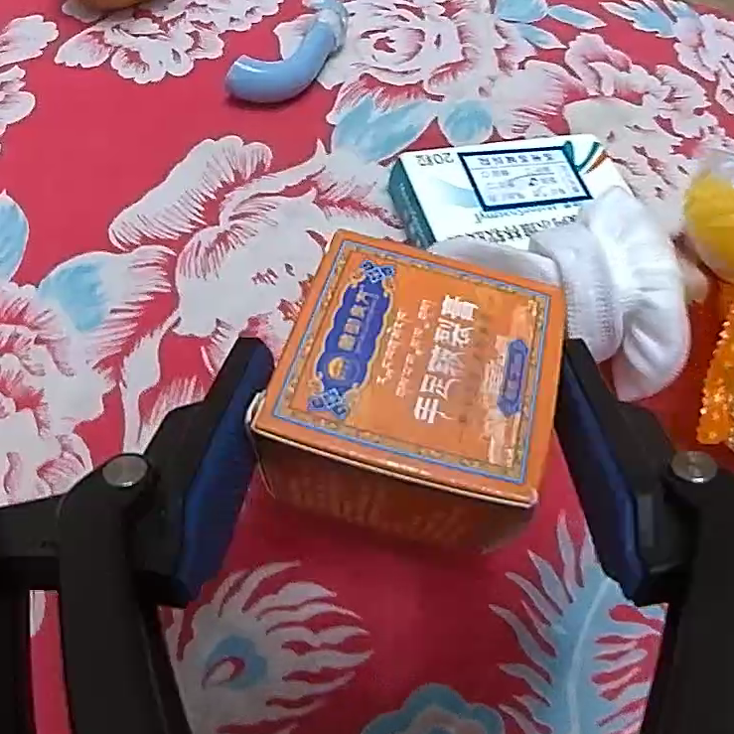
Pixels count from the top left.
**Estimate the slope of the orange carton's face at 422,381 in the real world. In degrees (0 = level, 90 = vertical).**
6 degrees.

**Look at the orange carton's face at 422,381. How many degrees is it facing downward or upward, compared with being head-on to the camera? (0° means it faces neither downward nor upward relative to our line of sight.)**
Upward by 19 degrees.

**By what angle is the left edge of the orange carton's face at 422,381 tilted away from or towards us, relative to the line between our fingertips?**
Towards us by 7 degrees.

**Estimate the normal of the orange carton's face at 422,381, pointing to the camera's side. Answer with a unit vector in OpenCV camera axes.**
[0.07, -0.35, -0.93]

